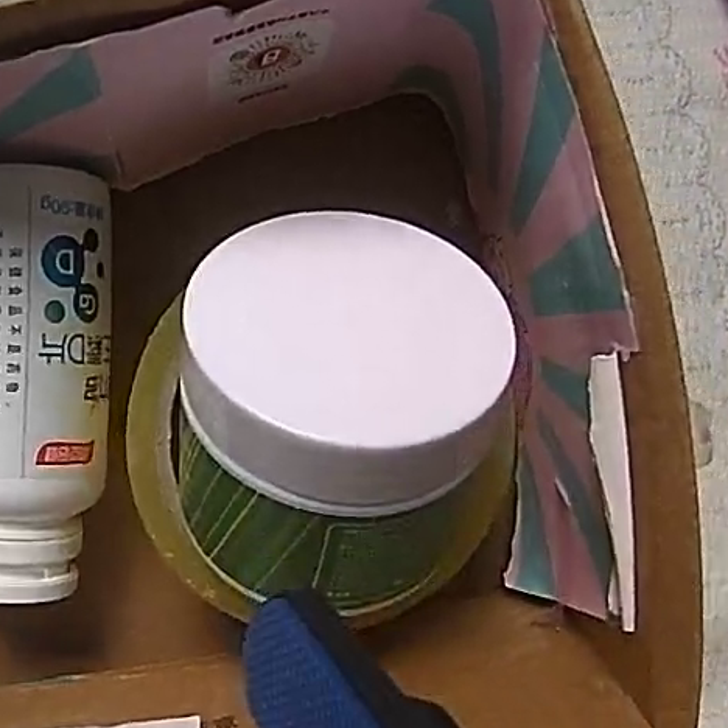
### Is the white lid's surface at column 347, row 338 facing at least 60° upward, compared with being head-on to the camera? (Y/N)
N

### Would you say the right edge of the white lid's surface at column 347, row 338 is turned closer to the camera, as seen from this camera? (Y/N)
N

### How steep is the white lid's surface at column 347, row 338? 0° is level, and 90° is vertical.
40°.

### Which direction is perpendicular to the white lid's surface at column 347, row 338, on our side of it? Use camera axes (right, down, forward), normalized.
x=0.13, y=-0.66, z=-0.74

